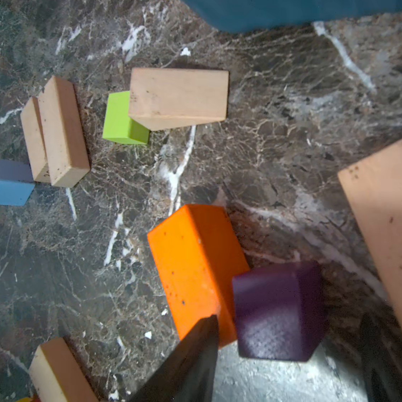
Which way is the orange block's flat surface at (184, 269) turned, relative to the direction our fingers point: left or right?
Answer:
Left.
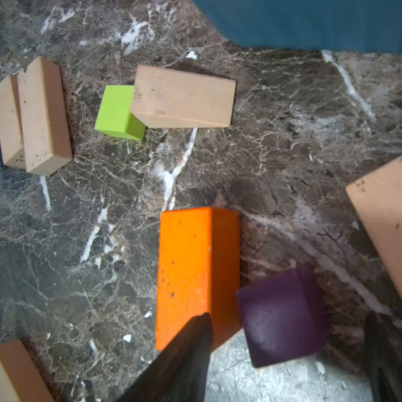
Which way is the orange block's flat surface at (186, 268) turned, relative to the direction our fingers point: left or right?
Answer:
Left.
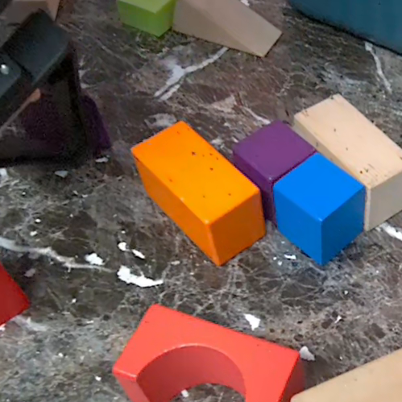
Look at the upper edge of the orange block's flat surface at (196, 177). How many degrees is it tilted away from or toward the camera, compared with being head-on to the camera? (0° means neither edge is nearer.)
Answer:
Away by 44 degrees.
